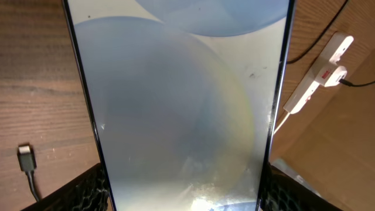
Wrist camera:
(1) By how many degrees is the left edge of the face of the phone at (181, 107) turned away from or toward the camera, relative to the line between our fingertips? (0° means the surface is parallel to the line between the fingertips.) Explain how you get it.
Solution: Normal (right, down, forward): x=0.06, y=0.34, z=-0.94
Line between the fingertips: x=1.00, y=0.01, z=0.00
Result: toward the camera by 4 deg
